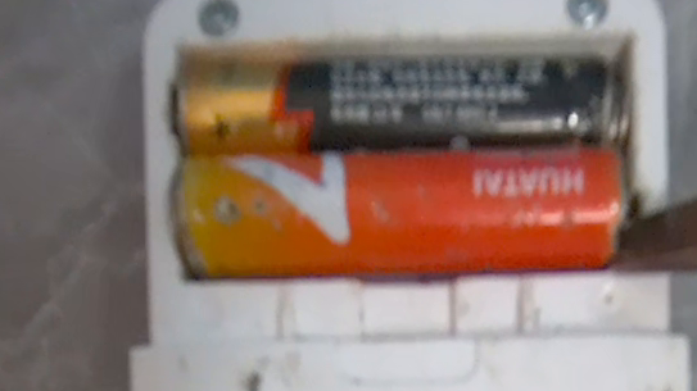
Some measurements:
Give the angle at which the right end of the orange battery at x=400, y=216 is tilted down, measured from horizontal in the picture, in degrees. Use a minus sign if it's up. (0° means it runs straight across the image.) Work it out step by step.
Ends: right x=624, y=209; left x=174, y=224
Result: -2
